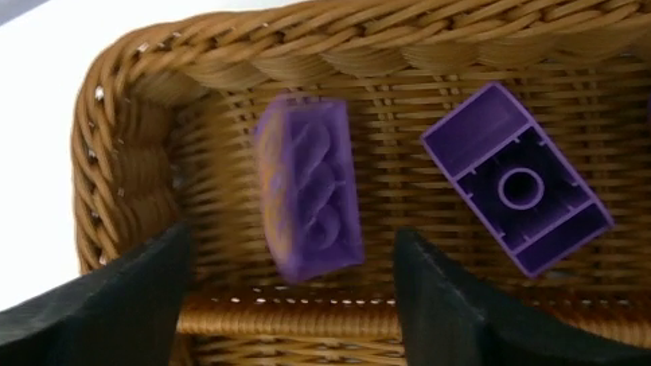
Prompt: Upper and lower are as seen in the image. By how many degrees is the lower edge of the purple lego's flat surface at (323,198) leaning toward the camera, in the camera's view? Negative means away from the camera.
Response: 7

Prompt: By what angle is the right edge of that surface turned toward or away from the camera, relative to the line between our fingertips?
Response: away from the camera by 10 deg

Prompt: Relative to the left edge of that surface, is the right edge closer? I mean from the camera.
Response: no

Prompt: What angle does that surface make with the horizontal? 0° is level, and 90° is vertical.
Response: 25 deg

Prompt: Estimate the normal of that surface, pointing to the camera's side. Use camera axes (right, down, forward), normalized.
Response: (0.20, -0.15, -0.97)

